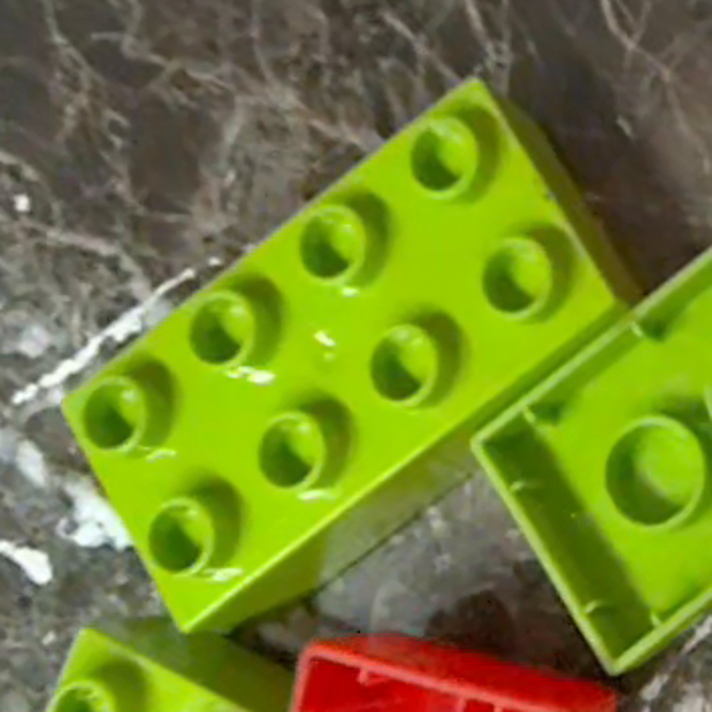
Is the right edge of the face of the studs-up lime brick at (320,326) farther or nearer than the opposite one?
Nearer.
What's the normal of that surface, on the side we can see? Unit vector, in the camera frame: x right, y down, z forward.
x=-0.47, y=-0.10, z=-0.88
